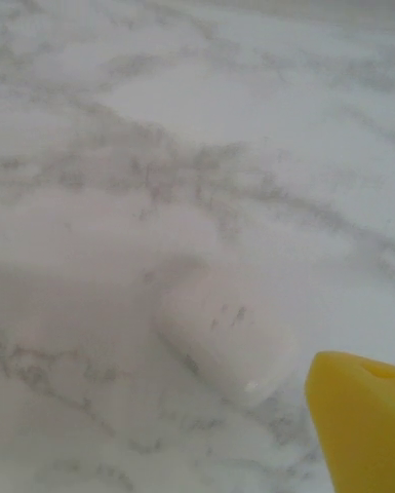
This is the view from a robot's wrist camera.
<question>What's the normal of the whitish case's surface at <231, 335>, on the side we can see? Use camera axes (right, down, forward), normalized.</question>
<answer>x=0.24, y=-0.54, z=-0.80</answer>
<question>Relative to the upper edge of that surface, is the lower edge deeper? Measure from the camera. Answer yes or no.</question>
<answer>no</answer>
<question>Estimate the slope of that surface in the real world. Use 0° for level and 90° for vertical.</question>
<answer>1°</answer>
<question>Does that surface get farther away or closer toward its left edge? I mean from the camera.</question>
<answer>closer</answer>
